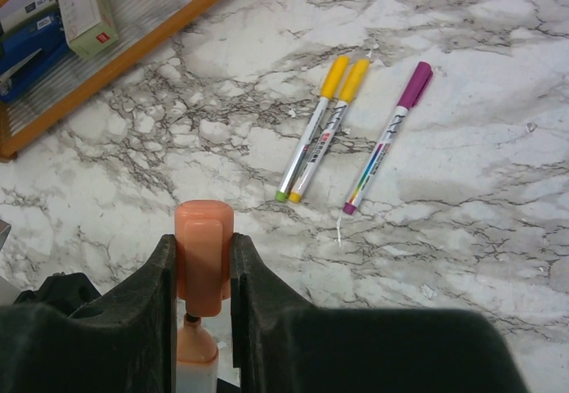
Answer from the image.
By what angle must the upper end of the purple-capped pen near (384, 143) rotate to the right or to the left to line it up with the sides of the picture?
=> turn it 29 deg to the left
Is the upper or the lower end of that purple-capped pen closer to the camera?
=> the lower end
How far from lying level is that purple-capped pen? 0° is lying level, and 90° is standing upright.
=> 1 deg
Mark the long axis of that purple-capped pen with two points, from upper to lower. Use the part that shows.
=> (428, 63) and (345, 213)
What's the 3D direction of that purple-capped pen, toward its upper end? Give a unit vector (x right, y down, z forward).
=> x=0.48, y=-0.87, z=0.09
